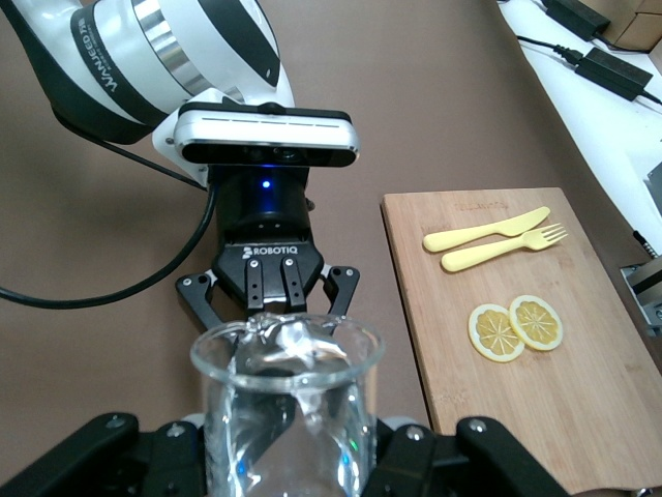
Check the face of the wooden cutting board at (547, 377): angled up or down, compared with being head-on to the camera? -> up
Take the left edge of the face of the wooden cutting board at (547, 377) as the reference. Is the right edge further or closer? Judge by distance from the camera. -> further
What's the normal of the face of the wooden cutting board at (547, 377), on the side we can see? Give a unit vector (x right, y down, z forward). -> x=0.10, y=-0.50, z=-0.86
